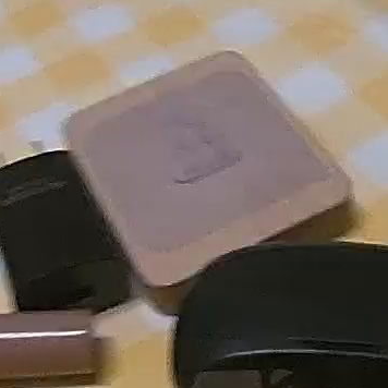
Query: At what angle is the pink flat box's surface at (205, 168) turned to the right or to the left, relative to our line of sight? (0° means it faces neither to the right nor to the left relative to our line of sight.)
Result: to the left by 8°
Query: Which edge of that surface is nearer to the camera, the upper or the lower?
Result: the lower edge
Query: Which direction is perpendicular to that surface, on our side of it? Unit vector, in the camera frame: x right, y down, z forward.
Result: (-0.12, -0.63, -0.77)
